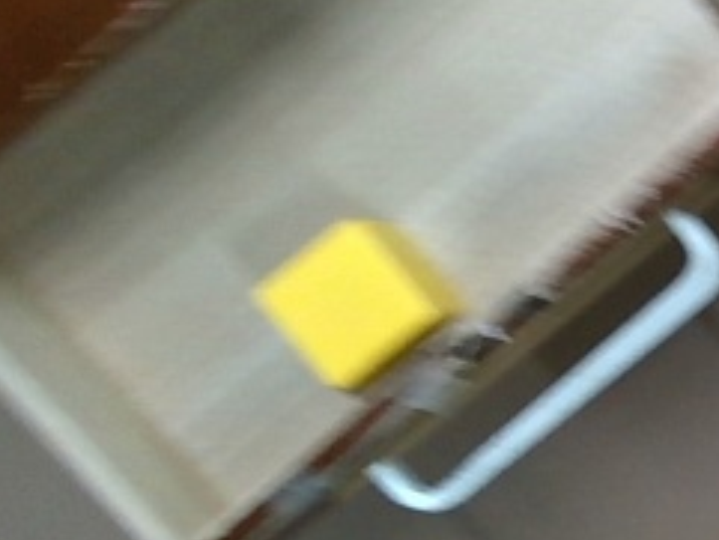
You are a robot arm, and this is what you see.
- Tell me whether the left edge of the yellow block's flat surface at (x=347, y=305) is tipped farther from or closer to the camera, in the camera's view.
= farther
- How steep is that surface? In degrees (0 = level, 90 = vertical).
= 2 deg
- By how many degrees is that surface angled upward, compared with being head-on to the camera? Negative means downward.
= 2
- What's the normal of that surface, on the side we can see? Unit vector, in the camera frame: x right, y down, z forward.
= [-0.43, -0.06, -0.90]
